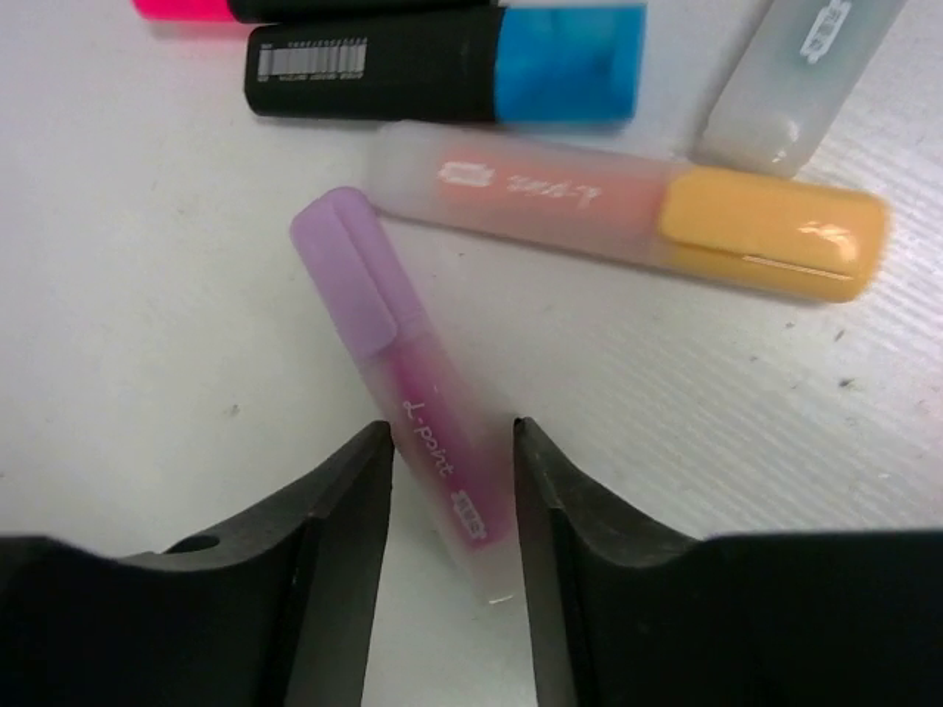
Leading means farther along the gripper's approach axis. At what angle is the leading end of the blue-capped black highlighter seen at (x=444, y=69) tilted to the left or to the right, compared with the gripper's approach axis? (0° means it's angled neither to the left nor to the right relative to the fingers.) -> to the left by 72°
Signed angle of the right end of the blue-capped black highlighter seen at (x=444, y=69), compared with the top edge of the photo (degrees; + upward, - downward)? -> 1
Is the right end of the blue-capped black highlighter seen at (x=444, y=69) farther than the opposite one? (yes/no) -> no
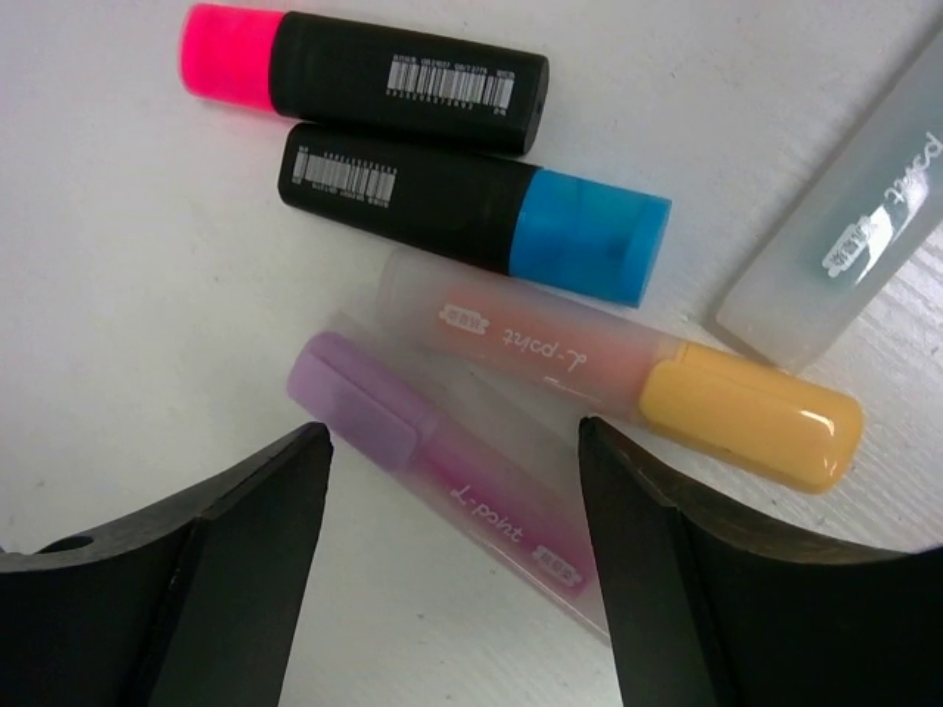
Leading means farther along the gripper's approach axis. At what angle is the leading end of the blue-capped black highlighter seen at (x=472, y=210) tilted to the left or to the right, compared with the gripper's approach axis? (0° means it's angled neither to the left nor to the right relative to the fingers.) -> to the left by 63°
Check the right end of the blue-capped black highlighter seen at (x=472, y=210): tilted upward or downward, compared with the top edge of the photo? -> downward
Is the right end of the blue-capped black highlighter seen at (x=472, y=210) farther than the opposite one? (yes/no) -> no
